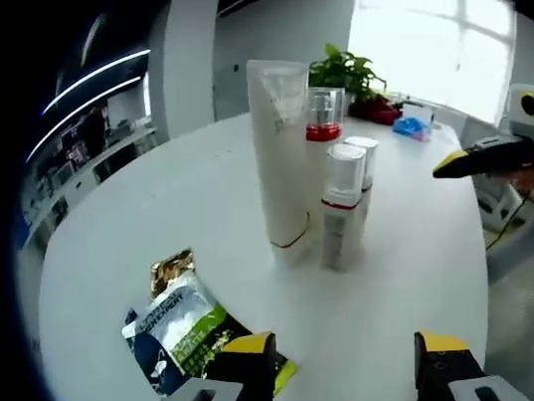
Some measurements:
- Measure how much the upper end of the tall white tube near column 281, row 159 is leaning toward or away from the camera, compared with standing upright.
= away from the camera by 1 degree
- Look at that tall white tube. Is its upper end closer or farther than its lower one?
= closer
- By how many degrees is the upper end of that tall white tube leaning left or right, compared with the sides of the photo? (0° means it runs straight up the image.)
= left by 3 degrees
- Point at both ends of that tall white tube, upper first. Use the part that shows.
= column 281, row 57 and column 291, row 264
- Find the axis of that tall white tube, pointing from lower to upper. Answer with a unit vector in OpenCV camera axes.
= x=-0.13, y=-0.85, z=-0.51
